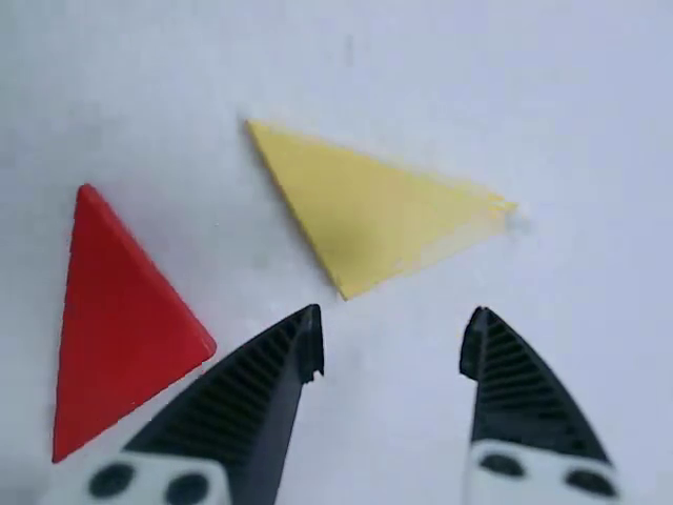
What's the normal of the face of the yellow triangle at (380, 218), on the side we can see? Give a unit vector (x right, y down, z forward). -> [0.16, 0.22, -0.96]
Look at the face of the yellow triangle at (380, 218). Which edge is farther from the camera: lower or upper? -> The lower edge
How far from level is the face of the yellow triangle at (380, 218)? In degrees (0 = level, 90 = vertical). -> 3°
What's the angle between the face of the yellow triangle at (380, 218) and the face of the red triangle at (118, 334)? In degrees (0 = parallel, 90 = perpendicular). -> 6°
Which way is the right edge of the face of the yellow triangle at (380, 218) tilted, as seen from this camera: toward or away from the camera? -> Away from the camera
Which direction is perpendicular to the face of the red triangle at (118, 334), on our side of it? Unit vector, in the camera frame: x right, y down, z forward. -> [0.06, 0.24, -0.97]
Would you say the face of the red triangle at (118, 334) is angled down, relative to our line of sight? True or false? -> True
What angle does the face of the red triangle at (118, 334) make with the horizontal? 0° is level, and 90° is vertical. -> 3°
